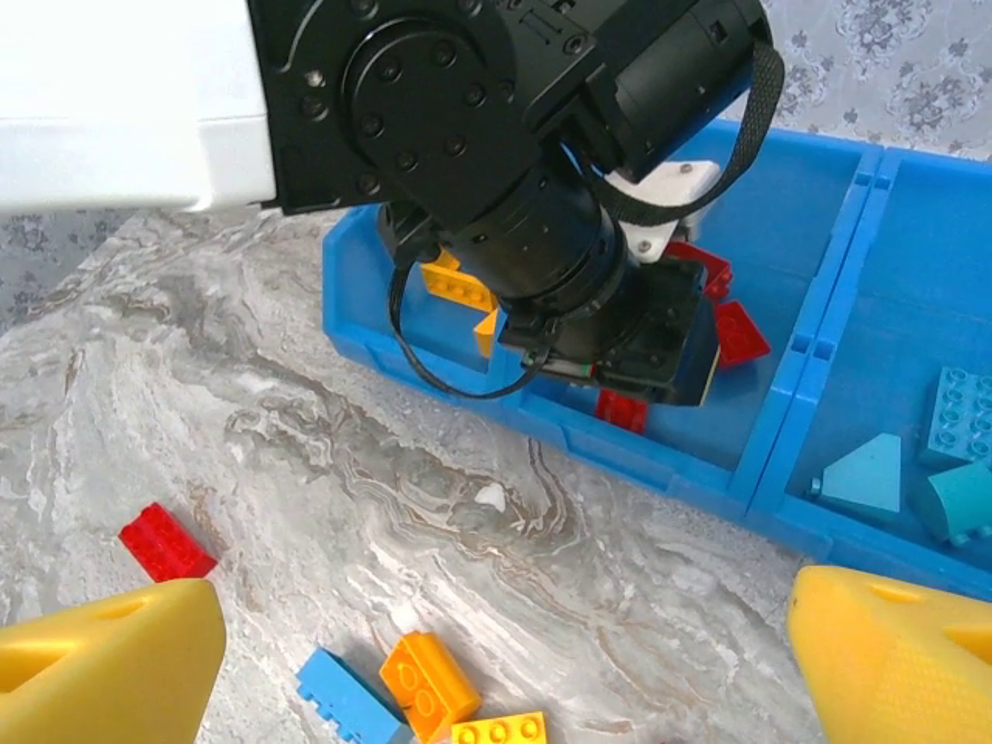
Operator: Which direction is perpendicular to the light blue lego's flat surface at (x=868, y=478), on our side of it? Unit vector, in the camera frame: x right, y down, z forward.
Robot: x=-0.16, y=-0.55, z=-0.82
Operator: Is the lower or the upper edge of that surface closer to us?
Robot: lower
